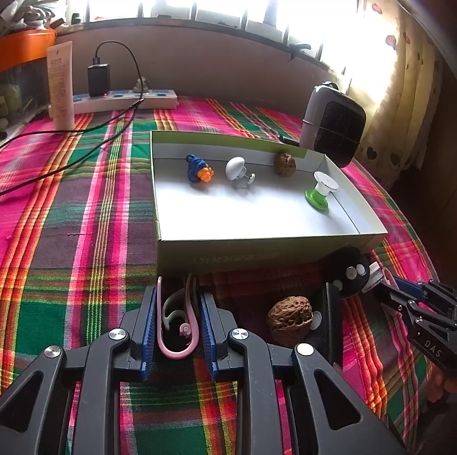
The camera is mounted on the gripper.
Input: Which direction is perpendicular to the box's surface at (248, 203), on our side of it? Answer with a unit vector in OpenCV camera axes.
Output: [0.28, -0.65, -0.71]
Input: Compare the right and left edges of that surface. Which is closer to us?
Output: The left edge
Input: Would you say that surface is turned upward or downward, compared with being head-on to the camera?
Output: Upward
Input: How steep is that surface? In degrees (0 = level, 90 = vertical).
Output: 1 degree
